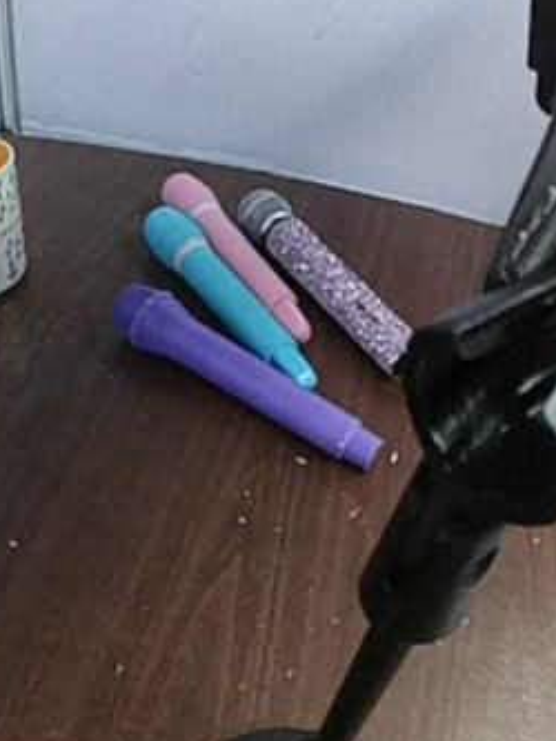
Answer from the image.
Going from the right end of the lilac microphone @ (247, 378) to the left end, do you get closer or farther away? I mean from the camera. farther away
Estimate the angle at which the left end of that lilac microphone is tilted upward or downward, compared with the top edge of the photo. upward by 32°
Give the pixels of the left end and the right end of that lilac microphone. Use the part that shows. (119, 298) and (375, 459)
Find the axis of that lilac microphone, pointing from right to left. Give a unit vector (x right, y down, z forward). (-0.81, -0.50, 0.30)
